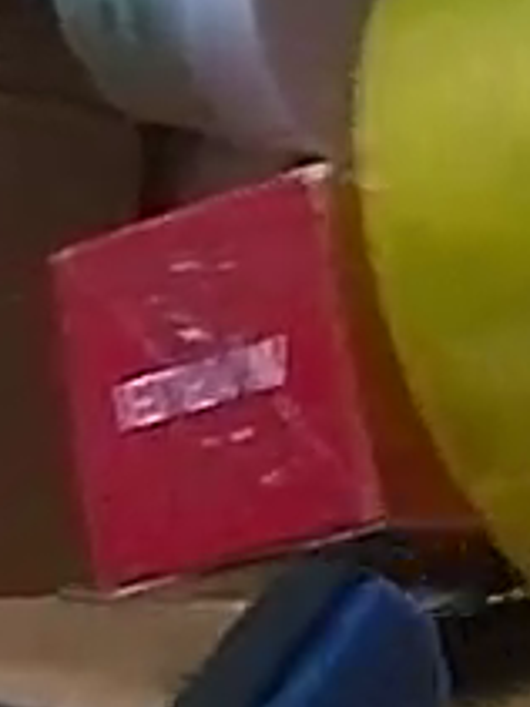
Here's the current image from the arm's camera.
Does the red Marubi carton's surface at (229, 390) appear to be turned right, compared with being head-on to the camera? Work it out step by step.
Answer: Normal (right, down, forward): x=-0.57, y=-0.07, z=-0.82
Result: No.
